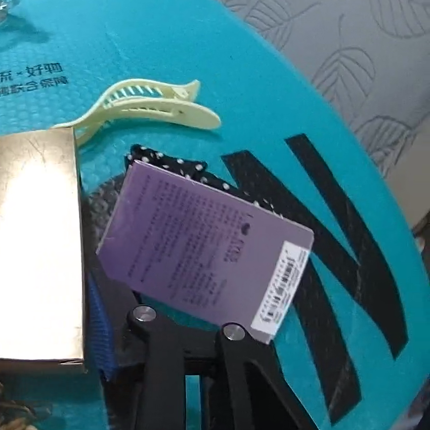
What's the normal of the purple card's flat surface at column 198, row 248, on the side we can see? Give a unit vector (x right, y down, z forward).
x=0.17, y=0.00, z=-0.98
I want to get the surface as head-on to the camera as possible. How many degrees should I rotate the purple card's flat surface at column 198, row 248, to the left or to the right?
turn it 7 deg to the left
